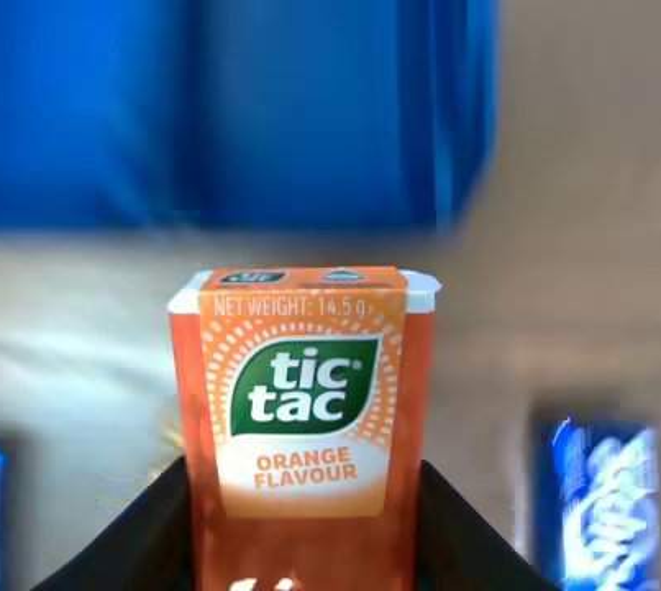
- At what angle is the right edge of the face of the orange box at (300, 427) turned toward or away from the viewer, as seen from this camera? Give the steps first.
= Normal (right, down, forward): (0.08, 0.20, -0.98)
Result: 1 deg away
